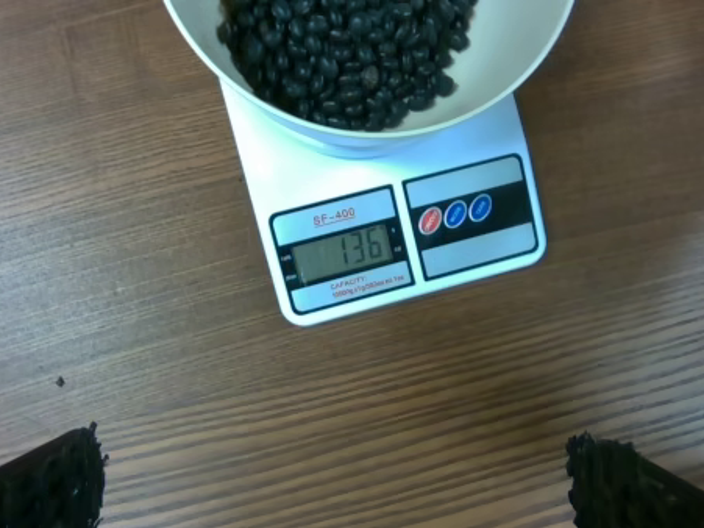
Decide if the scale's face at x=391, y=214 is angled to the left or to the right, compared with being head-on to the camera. Right
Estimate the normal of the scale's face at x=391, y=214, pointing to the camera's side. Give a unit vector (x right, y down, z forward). [0.11, 0.06, -0.99]
